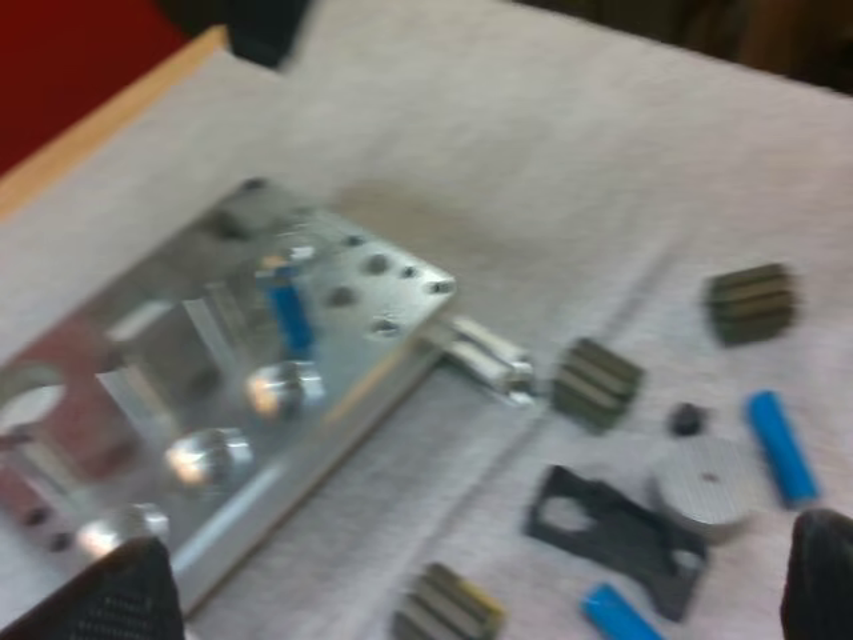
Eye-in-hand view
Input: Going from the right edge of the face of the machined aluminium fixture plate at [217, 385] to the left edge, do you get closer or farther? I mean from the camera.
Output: Farther.
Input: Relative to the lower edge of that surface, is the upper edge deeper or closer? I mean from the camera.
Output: Deeper.
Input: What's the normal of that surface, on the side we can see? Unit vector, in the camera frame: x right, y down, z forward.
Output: (-0.14, -0.60, -0.79)
